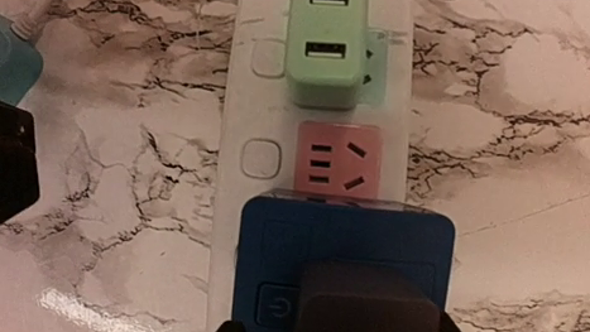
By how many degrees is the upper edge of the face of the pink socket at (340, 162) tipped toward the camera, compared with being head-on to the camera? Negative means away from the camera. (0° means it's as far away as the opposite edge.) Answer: -2
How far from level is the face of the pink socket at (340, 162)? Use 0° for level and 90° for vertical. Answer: 1°
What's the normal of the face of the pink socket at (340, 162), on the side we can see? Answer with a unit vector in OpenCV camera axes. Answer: [-0.04, -0.03, -1.00]
